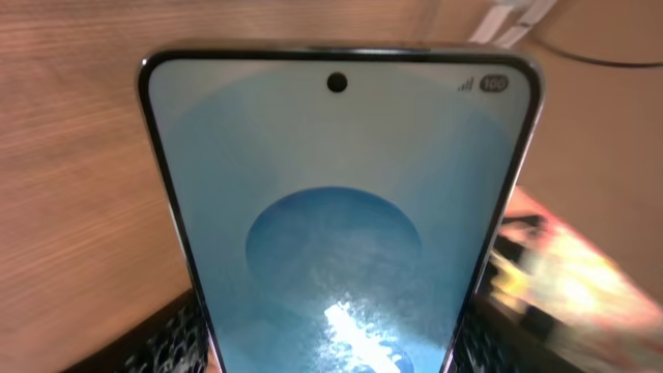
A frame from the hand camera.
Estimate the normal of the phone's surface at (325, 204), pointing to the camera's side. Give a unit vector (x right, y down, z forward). (-0.03, 0.47, -0.88)
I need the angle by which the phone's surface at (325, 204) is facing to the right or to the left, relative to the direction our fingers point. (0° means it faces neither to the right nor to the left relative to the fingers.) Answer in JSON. {"direction": "left", "degrees": 1}
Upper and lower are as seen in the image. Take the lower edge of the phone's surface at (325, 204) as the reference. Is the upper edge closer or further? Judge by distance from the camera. Closer.
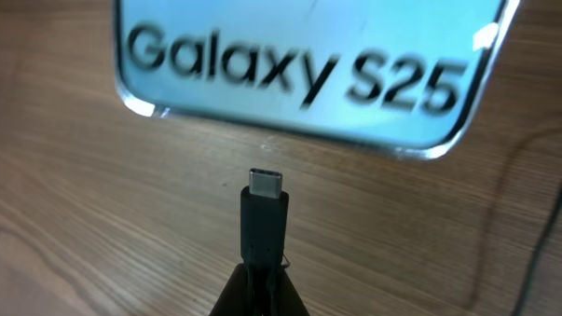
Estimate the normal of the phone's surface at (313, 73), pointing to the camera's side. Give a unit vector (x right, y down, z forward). (-0.14, 0.27, -0.95)
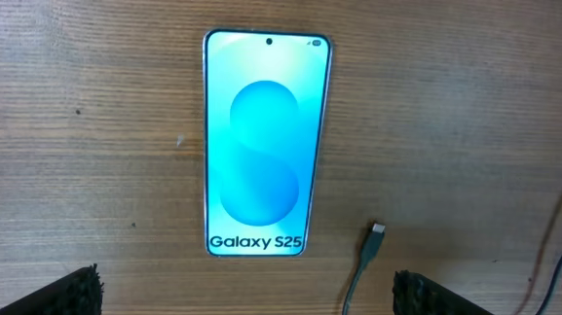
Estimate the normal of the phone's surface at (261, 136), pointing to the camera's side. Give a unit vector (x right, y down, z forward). (0.18, 0.34, -0.92)
